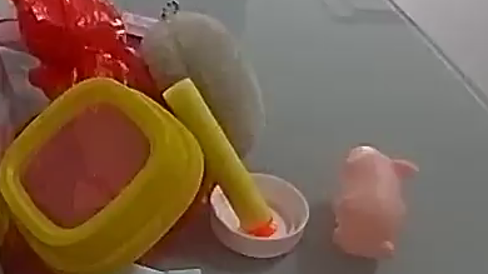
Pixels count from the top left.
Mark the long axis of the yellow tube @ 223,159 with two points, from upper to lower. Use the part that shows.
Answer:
177,83 and 267,236
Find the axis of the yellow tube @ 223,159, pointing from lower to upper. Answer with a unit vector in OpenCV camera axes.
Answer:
(-0.49, -0.83, -0.26)
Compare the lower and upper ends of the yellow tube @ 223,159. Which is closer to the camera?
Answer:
upper
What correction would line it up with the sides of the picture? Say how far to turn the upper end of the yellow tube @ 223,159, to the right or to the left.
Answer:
turn it 30° right
